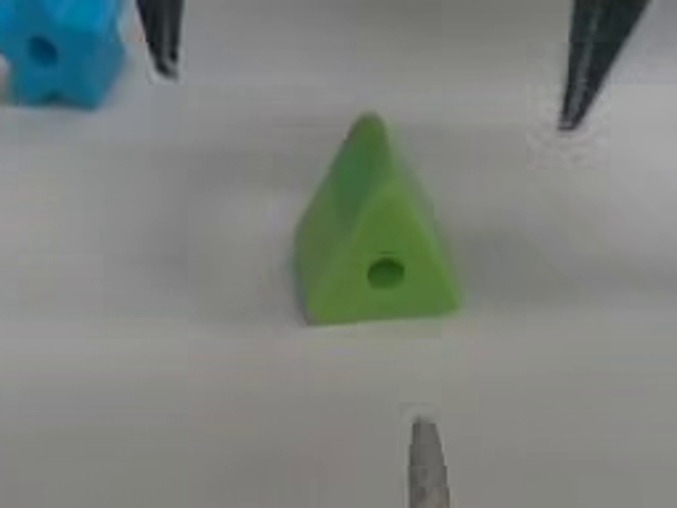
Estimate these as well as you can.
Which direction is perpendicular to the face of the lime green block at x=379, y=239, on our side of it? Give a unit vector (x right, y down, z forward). (0.12, 0.45, -0.89)
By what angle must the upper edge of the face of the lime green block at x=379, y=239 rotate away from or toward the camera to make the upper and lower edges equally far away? Turn it 26 deg away from the camera.
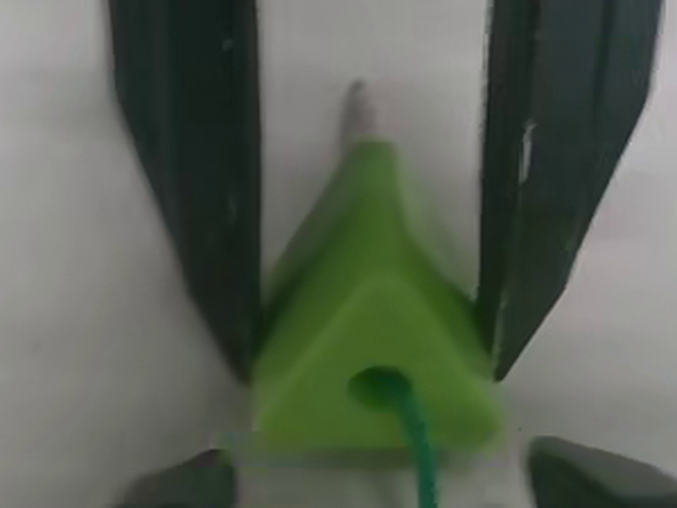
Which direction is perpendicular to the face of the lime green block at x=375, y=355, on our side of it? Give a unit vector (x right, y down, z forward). (0.03, 0.50, -0.86)
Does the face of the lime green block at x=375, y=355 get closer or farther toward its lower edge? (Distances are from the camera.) Farther.
